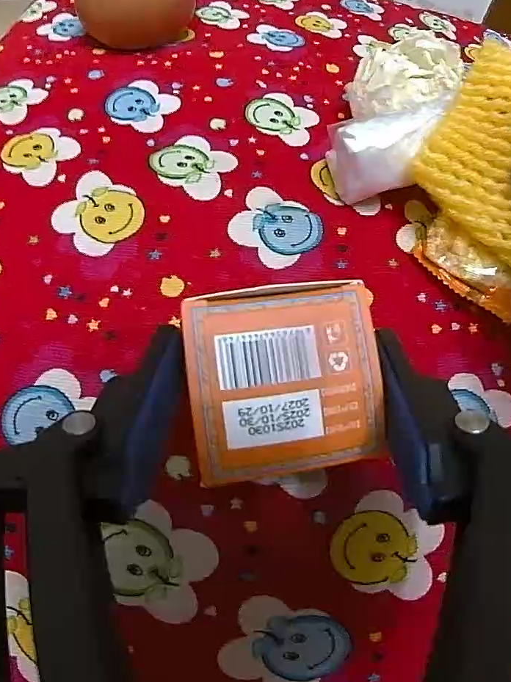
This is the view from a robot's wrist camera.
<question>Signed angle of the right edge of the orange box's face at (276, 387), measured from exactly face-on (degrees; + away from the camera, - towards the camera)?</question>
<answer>6</answer>
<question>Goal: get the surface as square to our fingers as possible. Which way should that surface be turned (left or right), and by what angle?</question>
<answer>turn it left by 7 degrees</answer>
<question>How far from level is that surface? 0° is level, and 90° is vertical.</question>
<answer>19 degrees</answer>
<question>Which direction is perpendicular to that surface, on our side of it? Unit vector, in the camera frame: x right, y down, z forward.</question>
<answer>x=0.06, y=-0.08, z=-1.00</answer>
